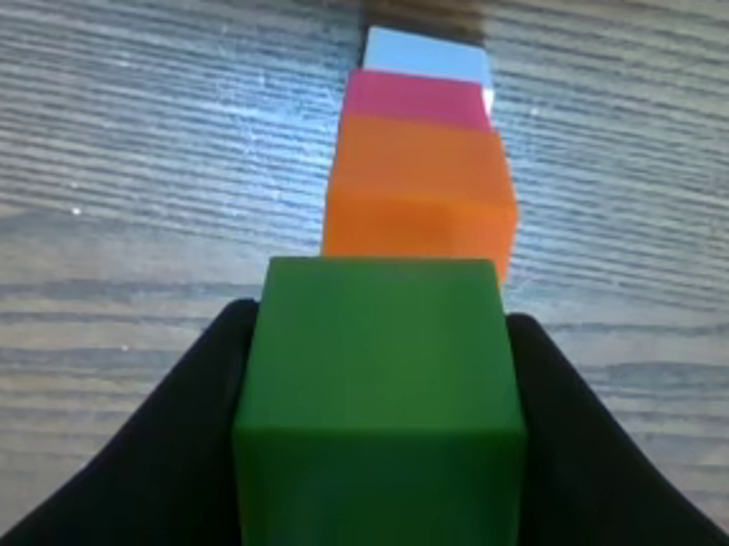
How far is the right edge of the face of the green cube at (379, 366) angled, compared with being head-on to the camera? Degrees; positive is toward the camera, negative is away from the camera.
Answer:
-2
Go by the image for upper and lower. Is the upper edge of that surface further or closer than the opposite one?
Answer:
Further
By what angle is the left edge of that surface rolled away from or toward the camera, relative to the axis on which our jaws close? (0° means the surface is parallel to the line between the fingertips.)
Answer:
0 deg
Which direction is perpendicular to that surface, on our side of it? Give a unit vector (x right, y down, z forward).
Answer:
(0.01, -0.72, -0.69)
